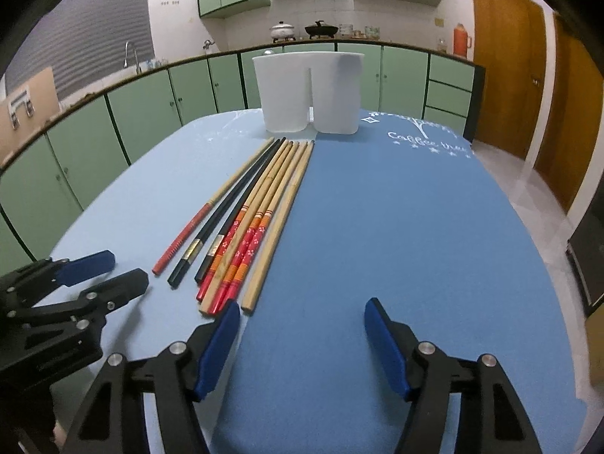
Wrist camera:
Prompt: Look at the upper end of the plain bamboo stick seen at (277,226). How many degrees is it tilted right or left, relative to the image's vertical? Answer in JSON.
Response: {"direction": "right", "degrees": 22}

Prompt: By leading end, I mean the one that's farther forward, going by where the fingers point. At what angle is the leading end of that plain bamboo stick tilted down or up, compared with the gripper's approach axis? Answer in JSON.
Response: {"direction": "up", "degrees": 33}

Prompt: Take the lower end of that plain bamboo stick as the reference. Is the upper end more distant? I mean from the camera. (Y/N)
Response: Y

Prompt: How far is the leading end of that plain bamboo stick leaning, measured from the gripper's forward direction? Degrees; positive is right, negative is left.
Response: 13

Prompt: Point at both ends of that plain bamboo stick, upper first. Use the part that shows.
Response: (313,141) and (245,313)

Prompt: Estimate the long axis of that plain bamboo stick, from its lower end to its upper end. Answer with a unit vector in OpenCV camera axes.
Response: x=0.20, y=-0.67, z=0.71

